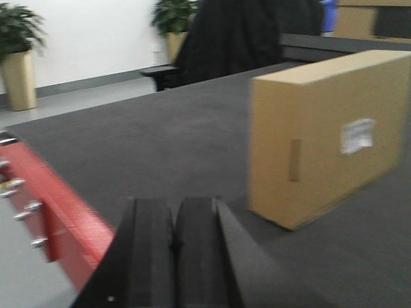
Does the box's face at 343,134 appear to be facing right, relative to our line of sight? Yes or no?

Yes

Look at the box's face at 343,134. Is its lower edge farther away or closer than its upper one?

Farther away

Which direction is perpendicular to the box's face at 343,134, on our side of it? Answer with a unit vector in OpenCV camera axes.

[0.68, 0.34, -0.65]

